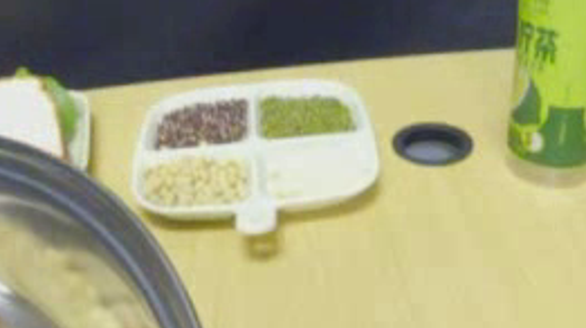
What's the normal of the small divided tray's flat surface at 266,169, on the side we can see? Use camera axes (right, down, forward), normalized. (-0.07, -0.82, -0.57)
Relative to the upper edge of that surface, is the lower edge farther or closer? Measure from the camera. Closer
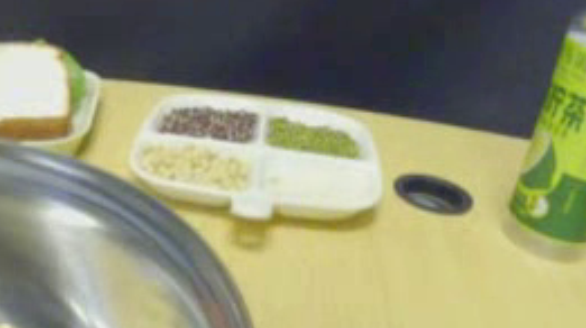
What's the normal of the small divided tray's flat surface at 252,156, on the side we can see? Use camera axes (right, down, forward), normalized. (0.16, -0.88, -0.44)
